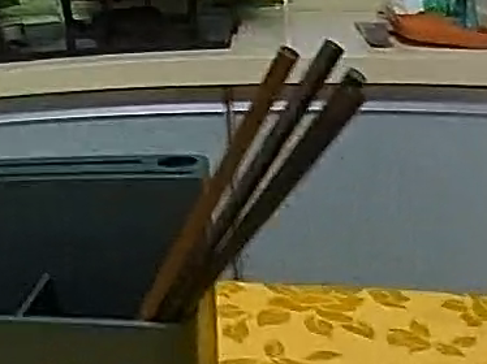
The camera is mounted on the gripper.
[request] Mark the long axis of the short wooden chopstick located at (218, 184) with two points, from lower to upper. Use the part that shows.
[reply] (144, 321) and (290, 47)
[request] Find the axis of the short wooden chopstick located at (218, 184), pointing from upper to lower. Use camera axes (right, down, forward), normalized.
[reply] x=-0.41, y=0.73, z=0.55
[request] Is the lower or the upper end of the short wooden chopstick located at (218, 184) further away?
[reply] Lower
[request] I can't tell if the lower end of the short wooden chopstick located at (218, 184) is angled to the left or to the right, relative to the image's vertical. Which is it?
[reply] Left
